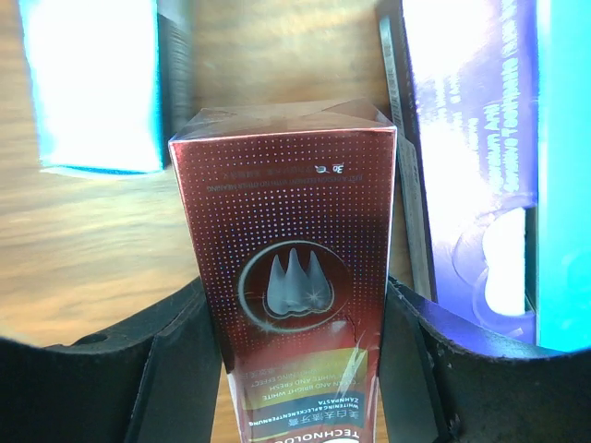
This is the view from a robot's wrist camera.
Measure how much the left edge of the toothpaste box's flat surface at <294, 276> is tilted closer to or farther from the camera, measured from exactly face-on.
Closer by 3°

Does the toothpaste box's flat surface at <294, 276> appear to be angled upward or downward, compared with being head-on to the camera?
Down

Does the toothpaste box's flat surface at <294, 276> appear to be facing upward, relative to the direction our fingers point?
Yes

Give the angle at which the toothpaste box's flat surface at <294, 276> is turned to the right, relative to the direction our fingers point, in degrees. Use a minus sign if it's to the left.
4

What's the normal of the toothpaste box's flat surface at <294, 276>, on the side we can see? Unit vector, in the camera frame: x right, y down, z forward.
[0.05, 0.44, -0.90]

